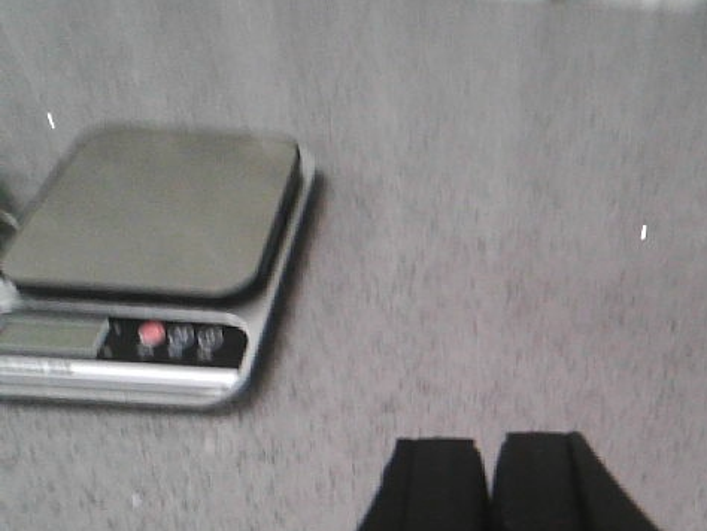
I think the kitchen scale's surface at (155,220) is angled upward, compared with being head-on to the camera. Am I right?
Yes.
